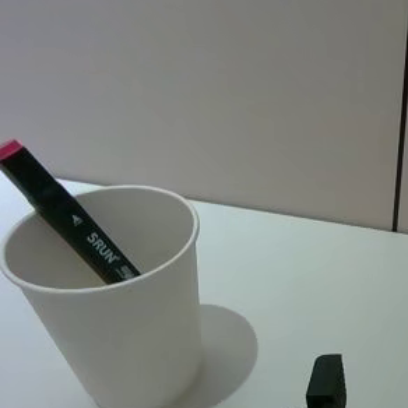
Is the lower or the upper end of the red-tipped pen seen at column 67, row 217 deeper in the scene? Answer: The lower end
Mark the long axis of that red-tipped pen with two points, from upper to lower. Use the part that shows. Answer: column 3, row 143 and column 125, row 283
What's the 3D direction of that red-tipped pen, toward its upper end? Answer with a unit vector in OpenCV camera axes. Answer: x=-0.51, y=-0.80, z=-0.32
